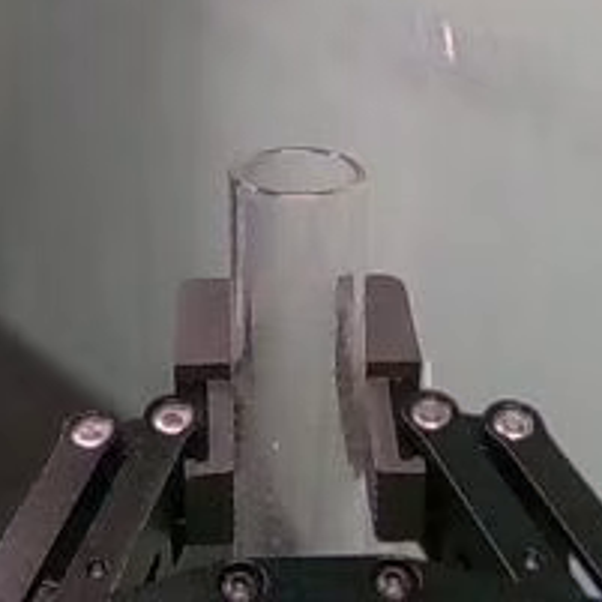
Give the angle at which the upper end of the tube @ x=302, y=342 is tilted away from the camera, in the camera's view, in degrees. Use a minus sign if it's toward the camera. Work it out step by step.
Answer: Ends: upper x=307, y=148; lower x=296, y=558
Axis, lower to upper (right, down, forward): [0.04, -0.96, -0.28]
Result: -19
